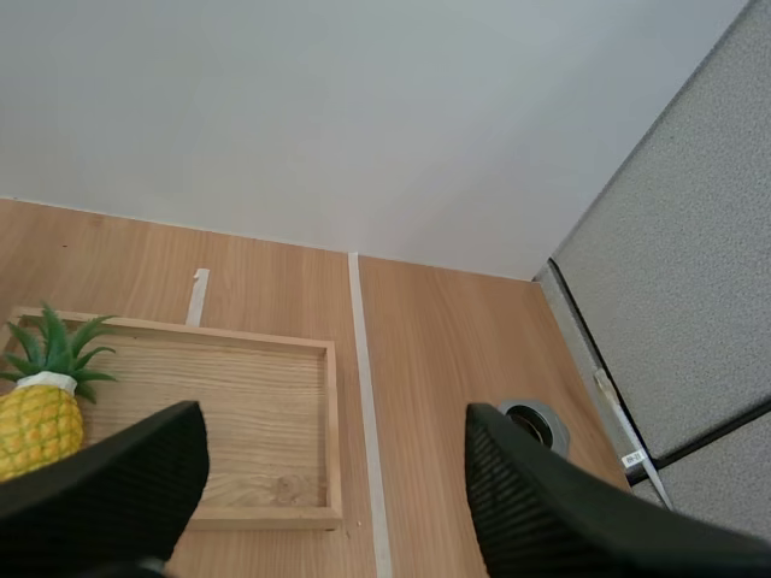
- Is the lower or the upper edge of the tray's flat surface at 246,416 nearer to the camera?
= Lower.
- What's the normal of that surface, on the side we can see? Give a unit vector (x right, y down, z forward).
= (0.30, -0.65, -0.69)
